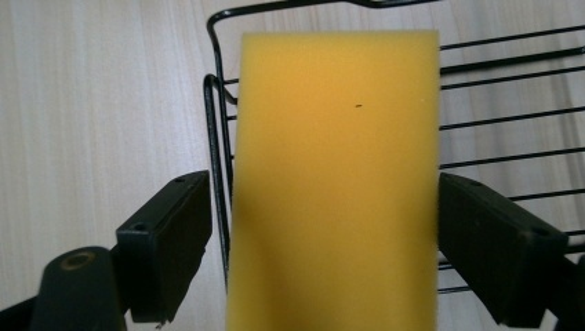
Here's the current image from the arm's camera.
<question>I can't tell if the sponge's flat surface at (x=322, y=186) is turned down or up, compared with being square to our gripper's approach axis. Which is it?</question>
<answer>Up.</answer>
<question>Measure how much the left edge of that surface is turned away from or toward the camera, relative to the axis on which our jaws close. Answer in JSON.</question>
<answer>{"direction": "away", "degrees": 3}</answer>
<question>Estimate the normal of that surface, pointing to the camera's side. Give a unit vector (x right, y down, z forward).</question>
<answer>(-0.05, -0.08, -1.00)</answer>
